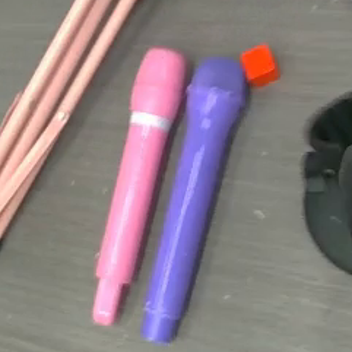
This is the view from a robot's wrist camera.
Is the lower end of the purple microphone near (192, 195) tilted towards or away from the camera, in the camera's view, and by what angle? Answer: 0 degrees.
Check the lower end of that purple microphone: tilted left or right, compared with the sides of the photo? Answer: Left.
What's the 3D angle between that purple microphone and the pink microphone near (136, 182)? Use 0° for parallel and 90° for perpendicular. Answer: 1 degree.
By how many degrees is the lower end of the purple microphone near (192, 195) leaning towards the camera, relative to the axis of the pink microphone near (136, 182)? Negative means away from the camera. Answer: 0
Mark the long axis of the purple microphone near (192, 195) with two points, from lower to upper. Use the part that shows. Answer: (157, 343) and (224, 56)
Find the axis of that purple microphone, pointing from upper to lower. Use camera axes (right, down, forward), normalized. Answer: x=-0.24, y=0.97, z=-0.03
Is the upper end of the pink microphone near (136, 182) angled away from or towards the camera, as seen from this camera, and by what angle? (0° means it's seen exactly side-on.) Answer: 0 degrees.
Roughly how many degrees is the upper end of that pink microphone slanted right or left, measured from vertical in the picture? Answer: Right by 13 degrees.
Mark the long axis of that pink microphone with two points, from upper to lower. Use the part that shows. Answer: (168, 49) and (102, 324)
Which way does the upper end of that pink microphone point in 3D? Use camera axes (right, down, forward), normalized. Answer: x=0.23, y=-0.97, z=0.03
